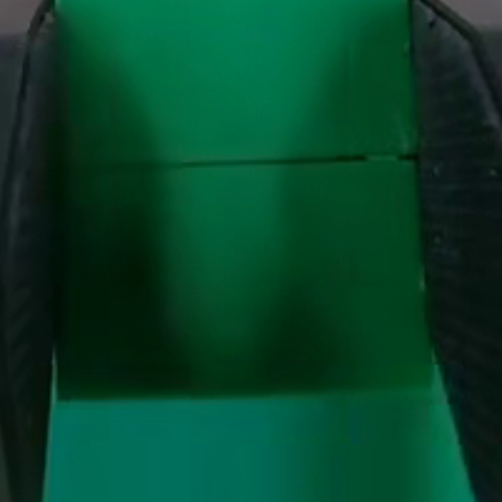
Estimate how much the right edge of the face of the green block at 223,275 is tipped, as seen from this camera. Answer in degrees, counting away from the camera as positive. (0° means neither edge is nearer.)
6
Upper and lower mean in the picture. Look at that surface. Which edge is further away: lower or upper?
the lower edge
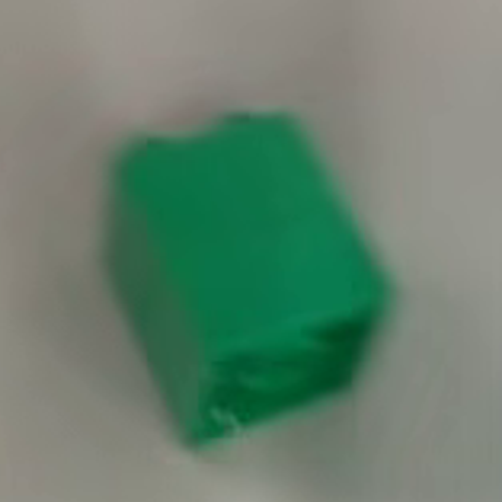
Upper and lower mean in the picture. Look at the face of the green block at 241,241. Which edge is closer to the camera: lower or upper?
the lower edge
